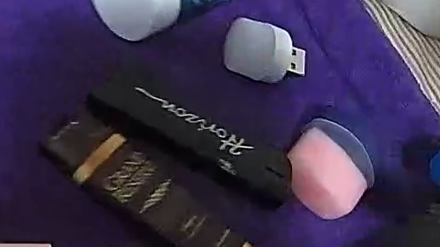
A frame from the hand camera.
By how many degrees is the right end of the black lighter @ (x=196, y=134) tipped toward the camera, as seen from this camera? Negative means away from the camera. -9
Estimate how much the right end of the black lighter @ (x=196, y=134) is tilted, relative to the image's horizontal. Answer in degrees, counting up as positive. -30
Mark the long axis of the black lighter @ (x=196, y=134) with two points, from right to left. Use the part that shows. (x=292, y=192) and (x=97, y=78)
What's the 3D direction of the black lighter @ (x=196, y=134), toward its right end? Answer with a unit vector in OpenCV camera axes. [0.85, 0.49, 0.18]
